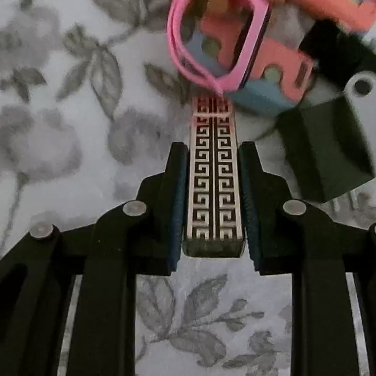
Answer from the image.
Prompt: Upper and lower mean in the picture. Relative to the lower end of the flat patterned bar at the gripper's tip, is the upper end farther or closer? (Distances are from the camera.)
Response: farther

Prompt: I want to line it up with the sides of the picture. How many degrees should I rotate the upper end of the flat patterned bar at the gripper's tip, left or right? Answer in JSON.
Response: {"turn": "right", "degrees": 1}

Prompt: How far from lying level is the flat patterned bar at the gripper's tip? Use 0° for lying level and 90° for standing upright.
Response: 42 degrees

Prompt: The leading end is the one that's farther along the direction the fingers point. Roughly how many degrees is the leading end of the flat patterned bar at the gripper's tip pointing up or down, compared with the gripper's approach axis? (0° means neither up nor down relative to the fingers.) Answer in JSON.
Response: {"direction": "up", "degrees": 11}

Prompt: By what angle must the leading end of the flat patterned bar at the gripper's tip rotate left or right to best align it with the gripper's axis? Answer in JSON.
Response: {"turn": "left", "degrees": 1}

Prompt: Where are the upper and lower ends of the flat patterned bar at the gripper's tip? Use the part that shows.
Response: x=212, y=95 and x=214, y=258

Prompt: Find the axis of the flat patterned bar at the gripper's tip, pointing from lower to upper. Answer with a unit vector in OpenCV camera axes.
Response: (0.06, -0.74, 0.67)

